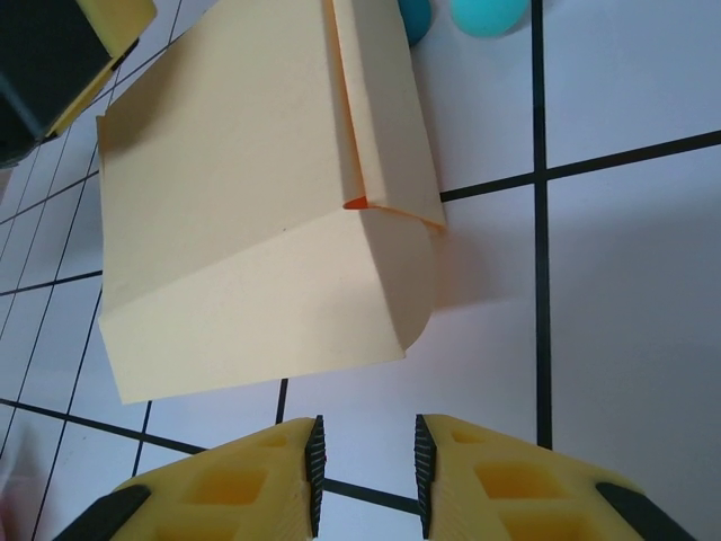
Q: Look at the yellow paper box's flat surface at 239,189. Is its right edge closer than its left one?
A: yes
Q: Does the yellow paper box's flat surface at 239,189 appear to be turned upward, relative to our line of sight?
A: yes
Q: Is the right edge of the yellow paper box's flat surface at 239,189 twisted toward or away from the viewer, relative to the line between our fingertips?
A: toward
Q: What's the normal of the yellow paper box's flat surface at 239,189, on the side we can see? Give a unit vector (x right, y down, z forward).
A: x=-0.59, y=-0.11, z=-0.80
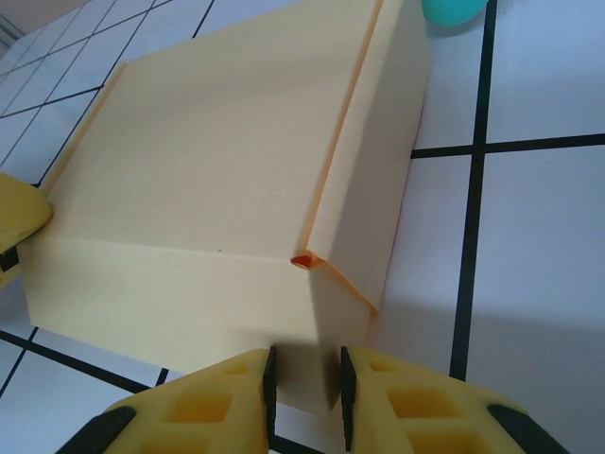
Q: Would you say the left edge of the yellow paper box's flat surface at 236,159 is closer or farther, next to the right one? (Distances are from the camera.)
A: farther
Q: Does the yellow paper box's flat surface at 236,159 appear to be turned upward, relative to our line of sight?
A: yes
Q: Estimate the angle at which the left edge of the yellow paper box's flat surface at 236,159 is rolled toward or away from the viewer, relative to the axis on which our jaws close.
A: 26 degrees away
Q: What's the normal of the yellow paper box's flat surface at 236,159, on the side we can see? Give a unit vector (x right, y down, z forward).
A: x=-0.46, y=-0.47, z=-0.75
